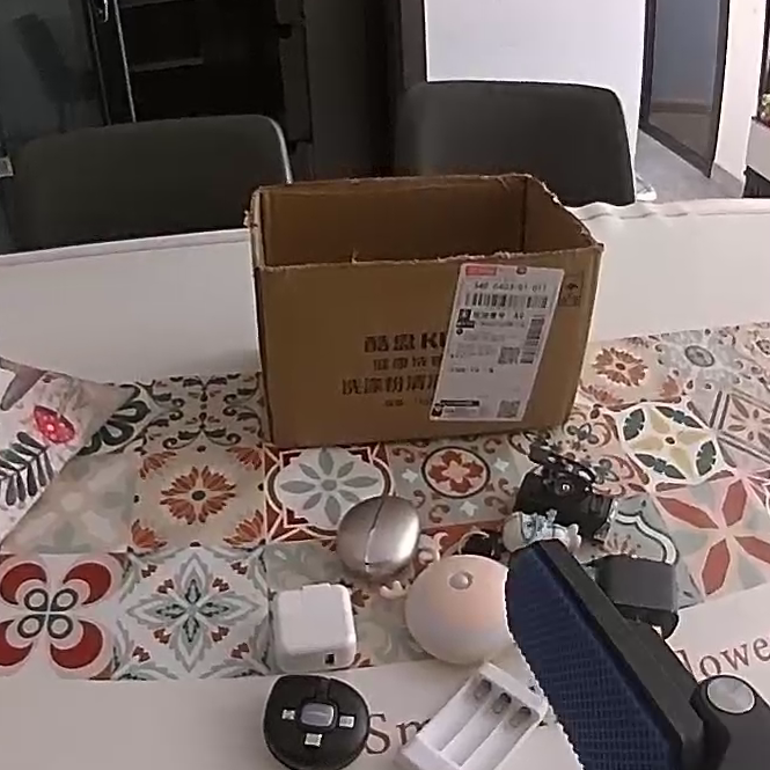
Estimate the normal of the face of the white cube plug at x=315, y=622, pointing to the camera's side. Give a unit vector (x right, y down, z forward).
(0.00, -0.76, -0.66)
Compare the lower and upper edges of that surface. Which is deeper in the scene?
upper
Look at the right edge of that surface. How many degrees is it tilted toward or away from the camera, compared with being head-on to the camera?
toward by 3 degrees
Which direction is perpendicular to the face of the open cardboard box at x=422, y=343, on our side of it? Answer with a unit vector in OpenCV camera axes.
(0.14, 0.60, -0.79)
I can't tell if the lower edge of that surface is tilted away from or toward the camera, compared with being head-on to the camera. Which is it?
away
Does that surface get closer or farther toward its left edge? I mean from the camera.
closer
